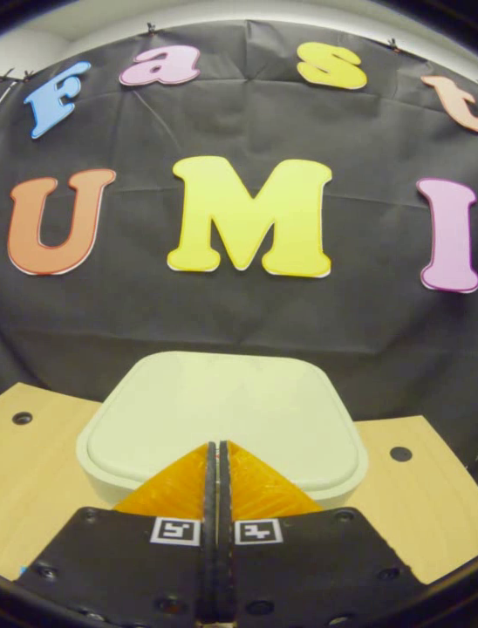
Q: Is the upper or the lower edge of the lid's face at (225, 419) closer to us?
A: lower
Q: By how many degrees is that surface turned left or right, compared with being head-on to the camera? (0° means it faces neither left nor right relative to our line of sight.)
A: 5° right
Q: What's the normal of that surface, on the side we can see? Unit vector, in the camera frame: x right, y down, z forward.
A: [0.07, -0.95, -0.30]
